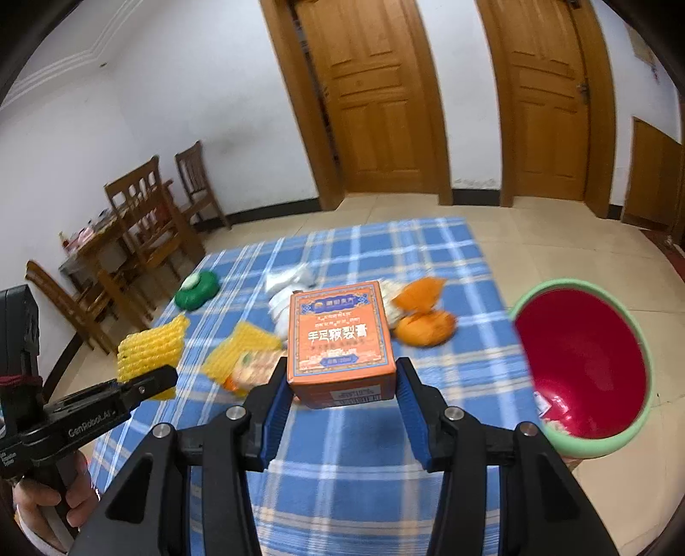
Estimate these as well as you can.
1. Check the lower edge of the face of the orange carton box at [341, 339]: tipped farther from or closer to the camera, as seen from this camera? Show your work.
Normal (right, down, forward): [-0.20, -0.66, -0.73]
Result: closer
